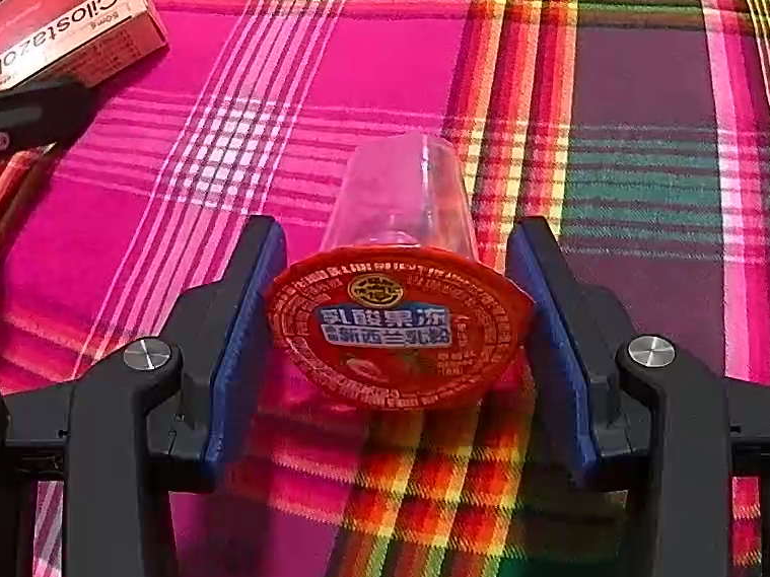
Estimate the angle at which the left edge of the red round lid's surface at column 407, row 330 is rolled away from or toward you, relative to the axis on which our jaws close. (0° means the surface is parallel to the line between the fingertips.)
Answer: Away from me by 6°.
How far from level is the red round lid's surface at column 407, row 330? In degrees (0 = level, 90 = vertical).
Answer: 60°.
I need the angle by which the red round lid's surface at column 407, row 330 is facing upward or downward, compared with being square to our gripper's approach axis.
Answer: Downward by 5°.
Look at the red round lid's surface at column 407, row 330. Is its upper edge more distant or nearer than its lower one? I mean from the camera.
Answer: Nearer.
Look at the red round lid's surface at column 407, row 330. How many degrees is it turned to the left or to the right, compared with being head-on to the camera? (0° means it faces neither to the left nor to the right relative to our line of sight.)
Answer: To the left by 6°.
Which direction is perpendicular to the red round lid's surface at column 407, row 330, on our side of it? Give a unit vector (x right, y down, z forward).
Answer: [-0.10, 0.63, -0.77]
